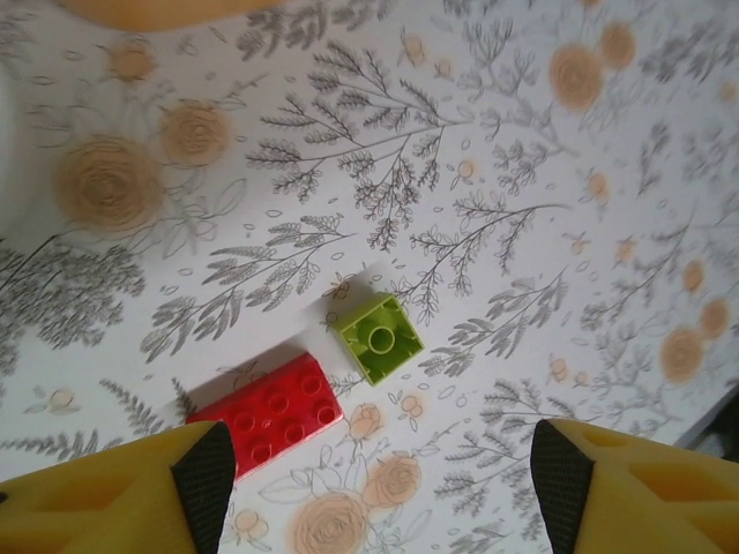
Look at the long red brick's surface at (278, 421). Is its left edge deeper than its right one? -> No.
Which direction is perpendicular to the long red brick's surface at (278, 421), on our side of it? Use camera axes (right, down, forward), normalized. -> [0.37, 0.00, -0.93]
